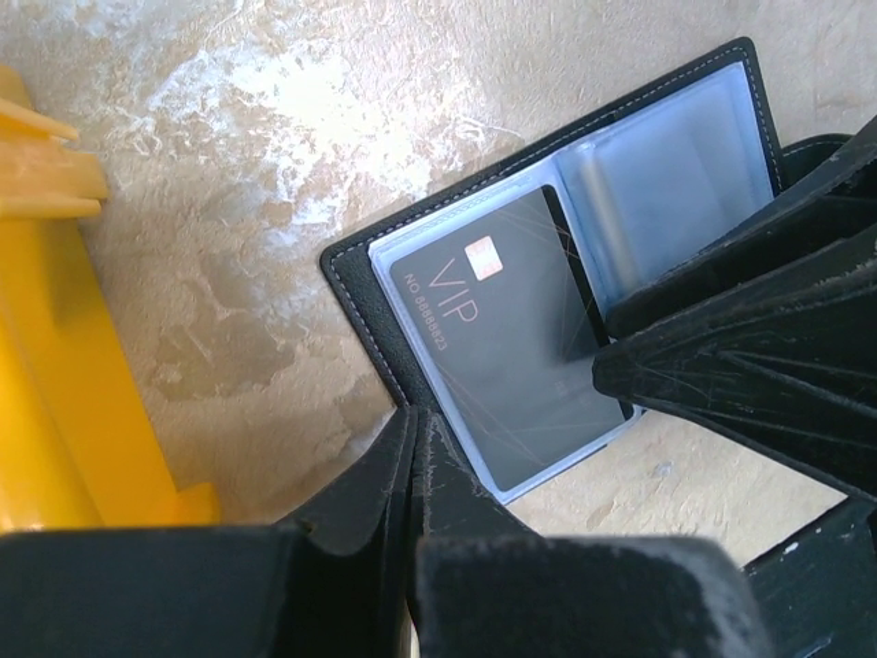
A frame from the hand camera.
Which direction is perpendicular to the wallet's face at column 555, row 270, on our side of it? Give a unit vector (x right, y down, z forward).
x=0.29, y=0.20, z=-0.94

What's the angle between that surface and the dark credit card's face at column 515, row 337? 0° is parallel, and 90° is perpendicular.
1 degree

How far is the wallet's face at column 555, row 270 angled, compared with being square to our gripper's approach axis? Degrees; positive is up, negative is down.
36

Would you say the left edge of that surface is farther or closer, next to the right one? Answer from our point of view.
closer

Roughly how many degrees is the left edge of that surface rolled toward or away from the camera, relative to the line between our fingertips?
toward the camera by 17 degrees

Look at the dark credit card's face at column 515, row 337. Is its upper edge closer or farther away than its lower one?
closer

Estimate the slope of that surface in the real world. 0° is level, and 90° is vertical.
0 degrees

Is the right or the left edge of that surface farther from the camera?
the right edge

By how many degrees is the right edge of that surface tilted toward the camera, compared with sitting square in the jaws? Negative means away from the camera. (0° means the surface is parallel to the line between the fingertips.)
-17

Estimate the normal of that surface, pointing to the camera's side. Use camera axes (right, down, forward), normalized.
x=0.29, y=0.22, z=-0.93

